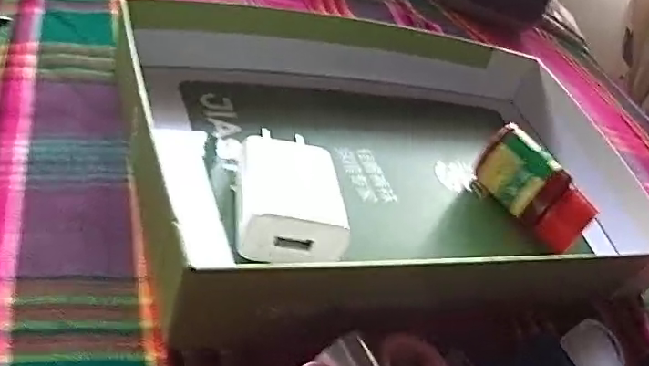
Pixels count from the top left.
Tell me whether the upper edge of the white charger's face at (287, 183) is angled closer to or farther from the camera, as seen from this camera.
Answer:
farther from the camera
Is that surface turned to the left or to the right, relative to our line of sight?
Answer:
to the right
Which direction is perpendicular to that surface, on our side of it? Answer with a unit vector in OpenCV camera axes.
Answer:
[0.34, -0.75, -0.57]
